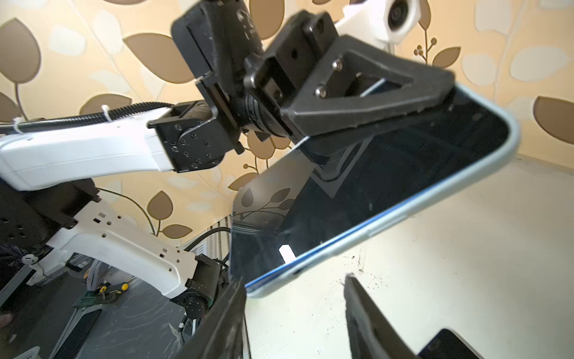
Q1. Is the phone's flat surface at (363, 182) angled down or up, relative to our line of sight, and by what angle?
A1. up by 34 degrees

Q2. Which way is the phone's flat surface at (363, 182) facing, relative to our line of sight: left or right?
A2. left

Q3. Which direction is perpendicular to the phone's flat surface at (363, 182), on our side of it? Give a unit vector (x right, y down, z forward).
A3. (-0.61, -0.54, -0.59)

